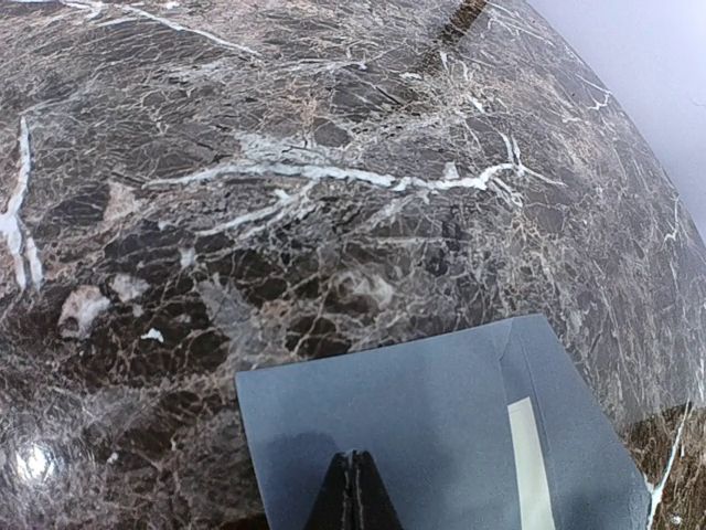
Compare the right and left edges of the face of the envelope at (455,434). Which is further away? right
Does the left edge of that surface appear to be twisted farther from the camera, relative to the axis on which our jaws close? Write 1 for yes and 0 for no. 0
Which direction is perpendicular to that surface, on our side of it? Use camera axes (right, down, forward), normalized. (0.38, -0.41, -0.83)
